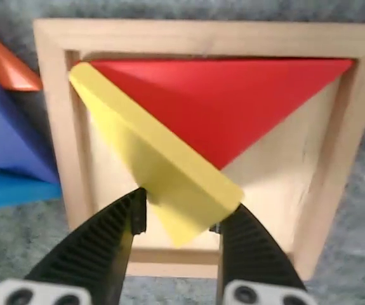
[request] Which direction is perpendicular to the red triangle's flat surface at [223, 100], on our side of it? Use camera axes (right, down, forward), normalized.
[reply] (0.03, 0.51, -0.86)
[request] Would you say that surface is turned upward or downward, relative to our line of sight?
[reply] downward
